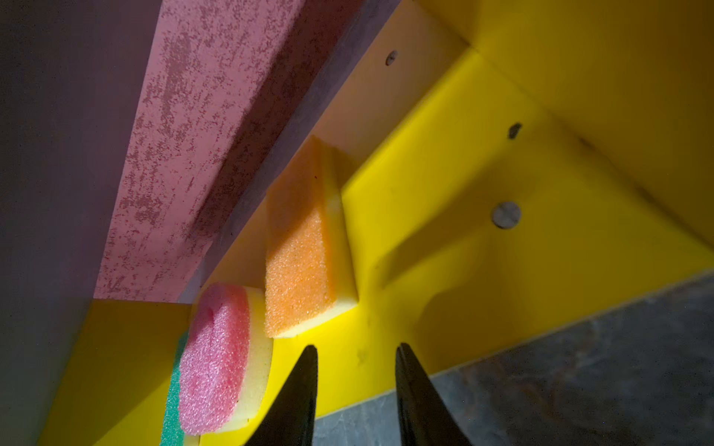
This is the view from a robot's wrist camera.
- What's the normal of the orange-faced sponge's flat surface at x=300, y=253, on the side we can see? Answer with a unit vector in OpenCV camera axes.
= (-0.68, -0.23, -0.69)
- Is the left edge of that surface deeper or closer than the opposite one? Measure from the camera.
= Deeper
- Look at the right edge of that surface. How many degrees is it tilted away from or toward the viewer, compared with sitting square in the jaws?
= 45 deg toward
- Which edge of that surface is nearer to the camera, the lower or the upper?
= Lower
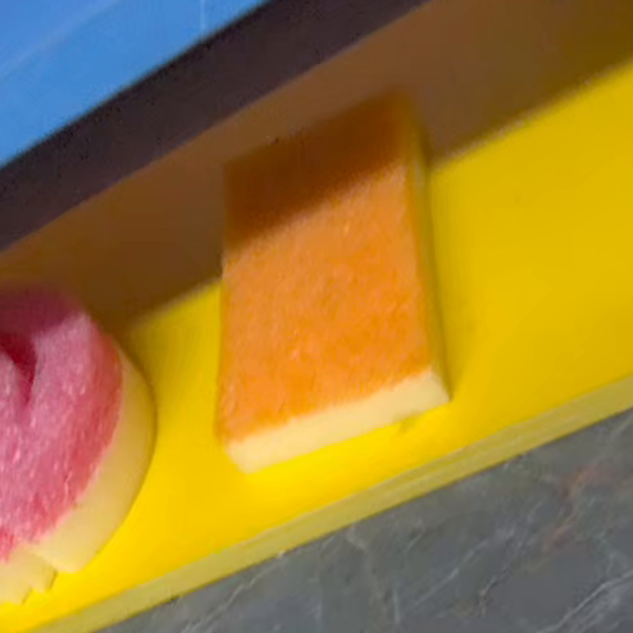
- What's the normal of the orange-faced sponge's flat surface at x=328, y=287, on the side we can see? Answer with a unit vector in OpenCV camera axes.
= (-0.44, -0.64, -0.64)
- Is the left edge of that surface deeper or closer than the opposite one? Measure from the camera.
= Deeper
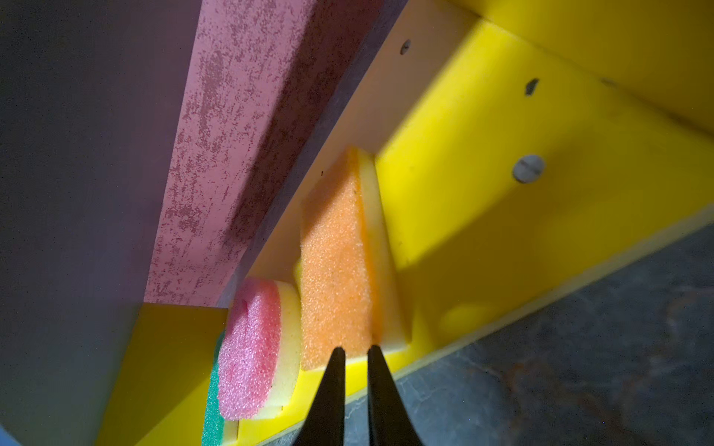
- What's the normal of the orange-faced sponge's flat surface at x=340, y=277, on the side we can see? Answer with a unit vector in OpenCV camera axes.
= (-0.77, -0.24, -0.59)
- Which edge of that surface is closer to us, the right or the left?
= Right
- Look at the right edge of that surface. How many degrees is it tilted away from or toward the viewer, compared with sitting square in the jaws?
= 52 deg toward
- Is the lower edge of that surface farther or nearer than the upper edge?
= Nearer
